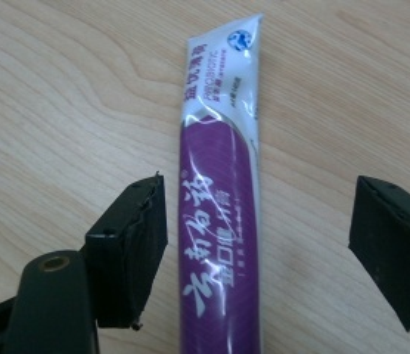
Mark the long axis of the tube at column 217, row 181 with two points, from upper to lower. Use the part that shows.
column 220, row 12 and column 215, row 353
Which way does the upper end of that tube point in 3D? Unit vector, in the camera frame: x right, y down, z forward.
[0.03, -0.92, 0.38]
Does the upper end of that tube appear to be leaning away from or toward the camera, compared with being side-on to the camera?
Away
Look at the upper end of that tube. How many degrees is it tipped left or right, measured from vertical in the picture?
1° right
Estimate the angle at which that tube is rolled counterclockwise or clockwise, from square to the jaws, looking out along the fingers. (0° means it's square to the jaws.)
0°
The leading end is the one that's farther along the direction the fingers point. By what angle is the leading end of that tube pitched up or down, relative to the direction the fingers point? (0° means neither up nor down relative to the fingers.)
49° up
